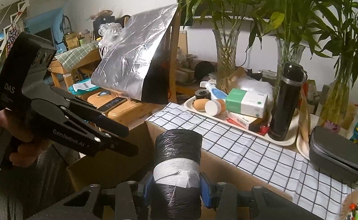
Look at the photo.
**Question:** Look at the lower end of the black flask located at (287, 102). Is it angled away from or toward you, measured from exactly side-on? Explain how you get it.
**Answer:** Ends: lower (274, 139); upper (296, 63)
Axis, upper to lower (right, down, forward): [0.05, 0.85, 0.52]
Result: Away.

